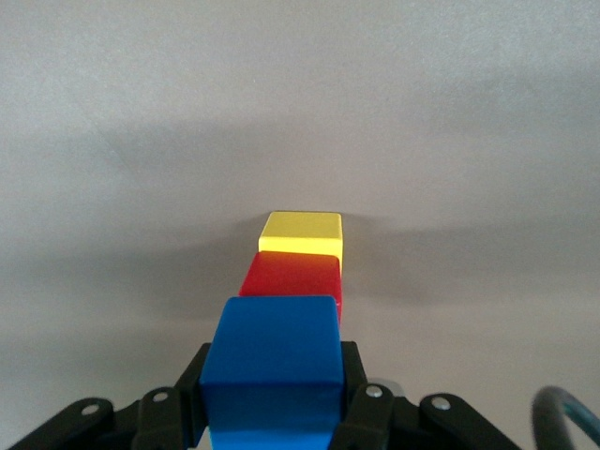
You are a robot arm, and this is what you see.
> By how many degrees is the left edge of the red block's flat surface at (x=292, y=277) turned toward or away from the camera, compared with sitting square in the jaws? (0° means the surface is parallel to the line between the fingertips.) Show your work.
Normal (right, down, forward): x=0.03, y=-0.92, z=-0.39
Line between the fingertips: x=1.00, y=-0.01, z=0.00
Result: Toward the camera by 2°.
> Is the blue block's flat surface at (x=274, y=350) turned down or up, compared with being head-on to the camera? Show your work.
Normal (right, down, forward): x=-0.06, y=-0.91, z=-0.41
Result: Up.
